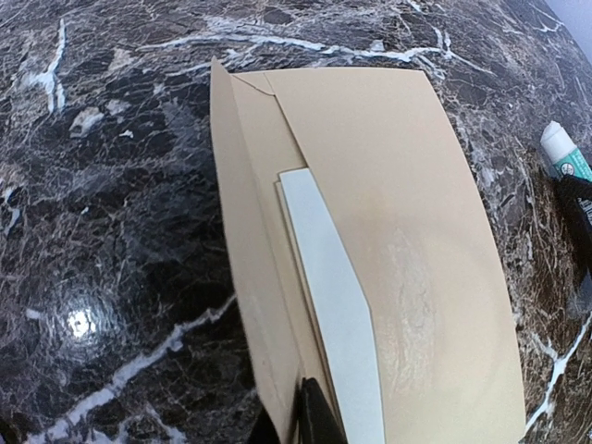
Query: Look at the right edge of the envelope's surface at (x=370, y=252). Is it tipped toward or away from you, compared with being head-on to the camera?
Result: Away from me
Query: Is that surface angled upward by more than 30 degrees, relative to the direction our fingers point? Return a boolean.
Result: True
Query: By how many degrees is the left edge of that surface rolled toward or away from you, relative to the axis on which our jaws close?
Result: Toward me by 13 degrees
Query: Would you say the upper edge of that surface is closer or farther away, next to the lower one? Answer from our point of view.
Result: Farther away
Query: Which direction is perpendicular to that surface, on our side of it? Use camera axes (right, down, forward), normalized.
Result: x=0.23, y=-0.26, z=-0.94
